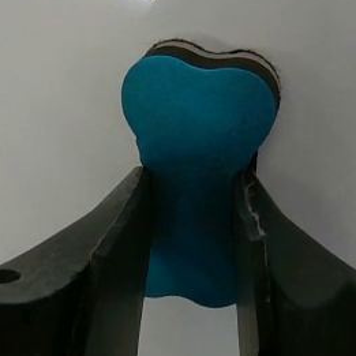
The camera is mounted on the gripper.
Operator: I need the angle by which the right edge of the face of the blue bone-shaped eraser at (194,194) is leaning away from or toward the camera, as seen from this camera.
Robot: 5 degrees toward
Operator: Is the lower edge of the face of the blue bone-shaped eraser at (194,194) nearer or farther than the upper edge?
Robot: farther
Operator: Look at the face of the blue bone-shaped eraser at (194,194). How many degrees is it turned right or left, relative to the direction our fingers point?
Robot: 2 degrees left
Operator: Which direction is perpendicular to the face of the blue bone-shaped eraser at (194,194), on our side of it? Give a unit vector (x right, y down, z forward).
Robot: (-0.10, 0.49, -0.86)
